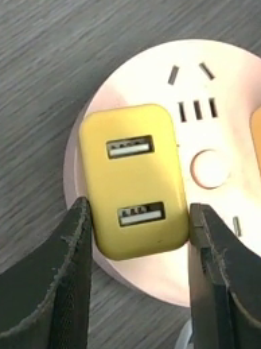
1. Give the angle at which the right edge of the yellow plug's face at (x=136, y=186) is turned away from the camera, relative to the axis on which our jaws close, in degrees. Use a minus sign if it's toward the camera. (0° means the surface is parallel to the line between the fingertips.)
8
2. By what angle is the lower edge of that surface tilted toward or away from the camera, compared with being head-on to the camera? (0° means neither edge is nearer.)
0 degrees
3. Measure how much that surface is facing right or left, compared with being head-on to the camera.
7 degrees right
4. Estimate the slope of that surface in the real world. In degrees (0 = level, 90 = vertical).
5 degrees
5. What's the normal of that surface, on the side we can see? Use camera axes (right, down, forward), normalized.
x=0.10, y=-0.03, z=-0.99
